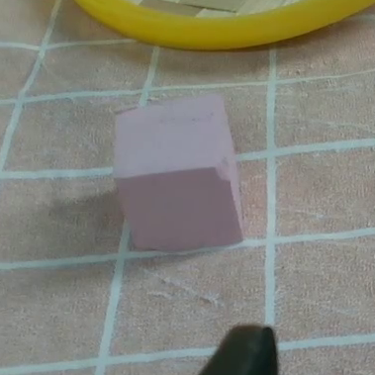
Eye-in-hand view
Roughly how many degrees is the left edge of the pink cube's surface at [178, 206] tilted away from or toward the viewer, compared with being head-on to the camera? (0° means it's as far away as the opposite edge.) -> Away from the viewer by 3 deg
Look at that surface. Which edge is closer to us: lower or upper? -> The upper edge
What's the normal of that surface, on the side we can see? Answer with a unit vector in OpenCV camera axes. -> x=-0.03, y=0.70, z=-0.71
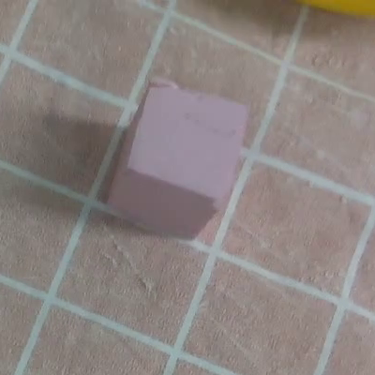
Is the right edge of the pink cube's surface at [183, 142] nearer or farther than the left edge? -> Farther
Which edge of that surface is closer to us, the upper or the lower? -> The lower edge
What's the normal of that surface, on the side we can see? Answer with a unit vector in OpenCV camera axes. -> x=0.27, y=-0.40, z=-0.88
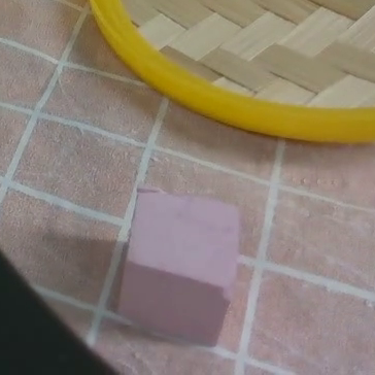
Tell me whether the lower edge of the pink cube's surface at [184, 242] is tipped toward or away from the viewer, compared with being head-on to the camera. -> Toward the viewer
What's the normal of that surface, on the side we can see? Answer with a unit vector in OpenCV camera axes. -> x=0.19, y=-0.65, z=-0.74
